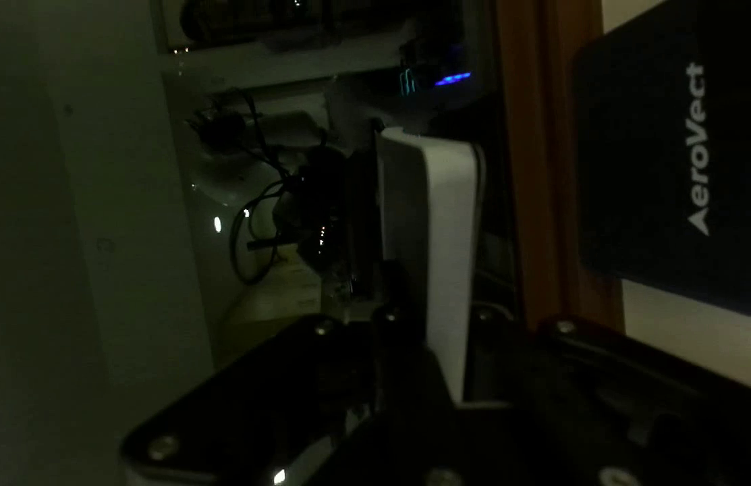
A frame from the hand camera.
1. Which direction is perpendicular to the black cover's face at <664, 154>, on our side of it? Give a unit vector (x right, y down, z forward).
[-0.99, 0.13, -0.06]
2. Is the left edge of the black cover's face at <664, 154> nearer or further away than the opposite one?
Further away.
